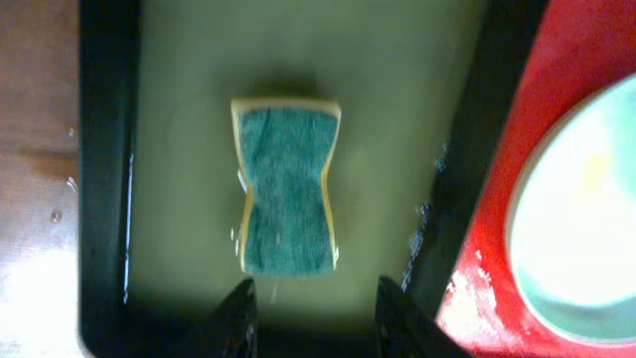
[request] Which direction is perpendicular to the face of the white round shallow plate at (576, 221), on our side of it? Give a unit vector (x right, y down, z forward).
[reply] (0.10, 0.28, -0.96)
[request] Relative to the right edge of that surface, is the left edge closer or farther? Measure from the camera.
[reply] Closer.
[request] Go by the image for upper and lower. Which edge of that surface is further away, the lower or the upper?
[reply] Lower.
